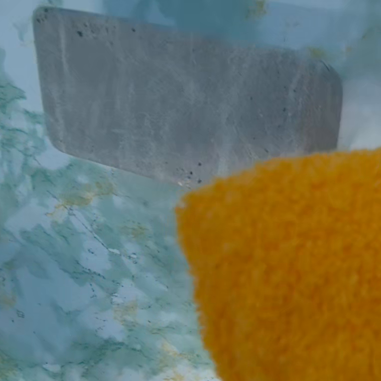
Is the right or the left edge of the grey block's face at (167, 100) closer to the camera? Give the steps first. Normal (right, down, forward): [-0.67, 0.03, -0.74]
Result: the right edge
